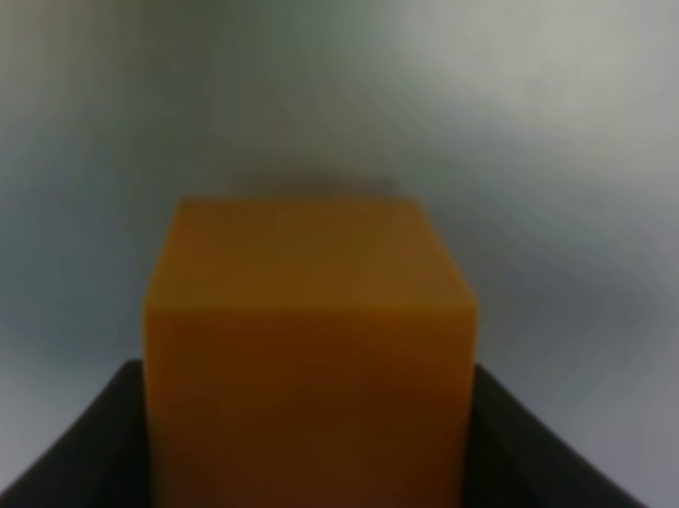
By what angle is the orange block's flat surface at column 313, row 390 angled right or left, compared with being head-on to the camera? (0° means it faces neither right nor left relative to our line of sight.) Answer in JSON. {"direction": "right", "degrees": 6}
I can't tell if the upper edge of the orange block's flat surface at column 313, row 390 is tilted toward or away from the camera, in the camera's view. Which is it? toward
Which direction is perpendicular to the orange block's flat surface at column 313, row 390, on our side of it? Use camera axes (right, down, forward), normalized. [0.12, 0.32, -0.94]
